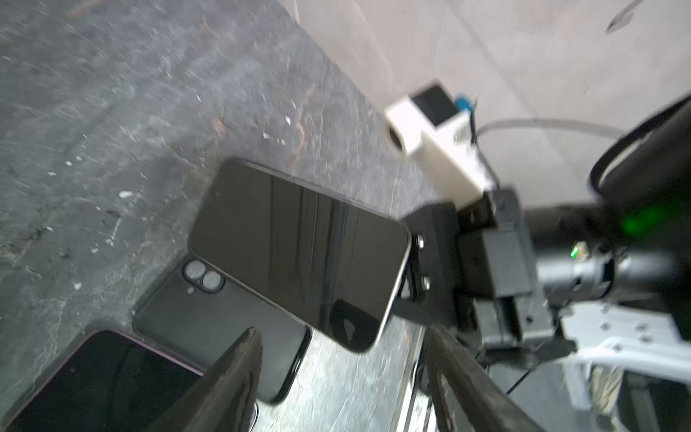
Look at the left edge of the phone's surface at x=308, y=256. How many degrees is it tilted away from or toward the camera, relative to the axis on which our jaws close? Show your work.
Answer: Normal (right, down, forward): [-0.24, -0.18, -0.95]
Line between the fingertips: [1.00, 0.00, 0.01]
Result: Away by 15 degrees
